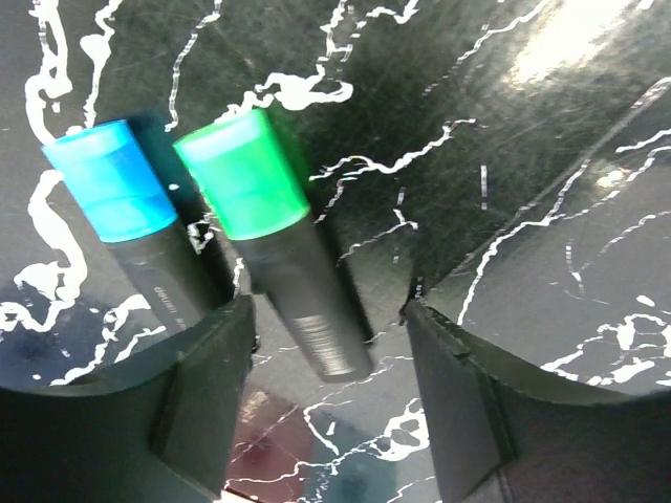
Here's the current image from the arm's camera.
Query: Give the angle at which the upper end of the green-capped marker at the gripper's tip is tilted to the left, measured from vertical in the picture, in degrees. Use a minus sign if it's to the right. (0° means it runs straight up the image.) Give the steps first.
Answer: Ends: upper (216, 121); lower (353, 383)
Result: 28
